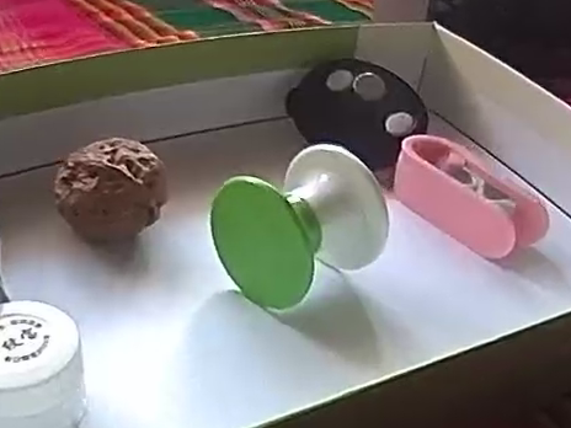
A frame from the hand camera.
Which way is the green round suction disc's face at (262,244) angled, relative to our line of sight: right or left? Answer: Left.
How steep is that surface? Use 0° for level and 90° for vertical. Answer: 86 degrees.
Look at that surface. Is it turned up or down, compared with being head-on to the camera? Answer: Down.
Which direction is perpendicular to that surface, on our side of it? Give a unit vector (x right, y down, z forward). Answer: [-0.59, 0.31, -0.75]
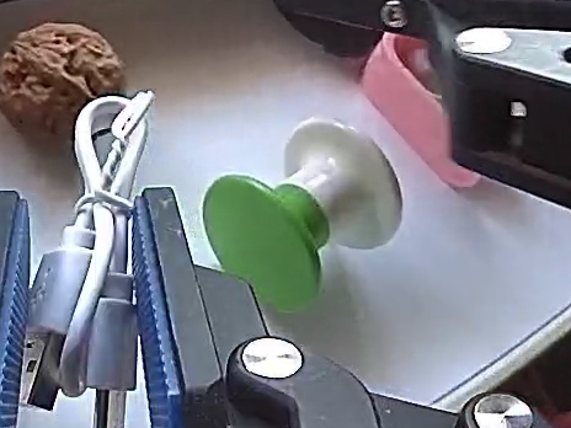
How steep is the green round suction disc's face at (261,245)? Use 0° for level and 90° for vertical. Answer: 86 degrees.
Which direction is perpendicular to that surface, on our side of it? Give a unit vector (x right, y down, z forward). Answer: [-0.57, 0.51, -0.64]
